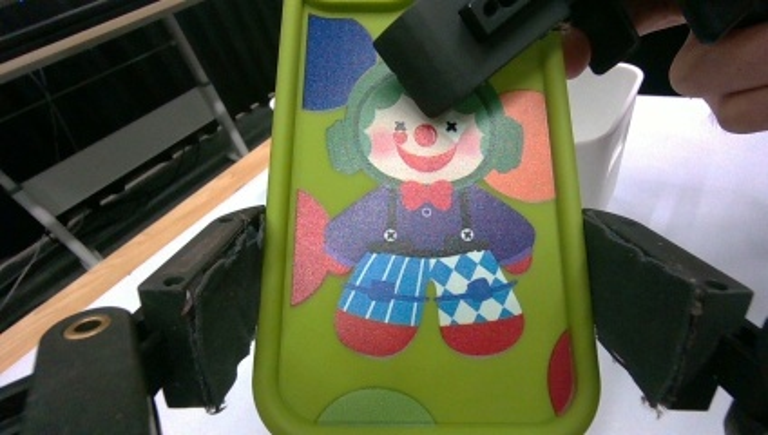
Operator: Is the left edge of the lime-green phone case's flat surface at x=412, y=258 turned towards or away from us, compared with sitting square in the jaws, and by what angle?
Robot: 0°
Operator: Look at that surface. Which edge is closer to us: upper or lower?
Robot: lower
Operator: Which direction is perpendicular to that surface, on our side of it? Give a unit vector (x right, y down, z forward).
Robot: [-0.01, -0.25, -0.97]
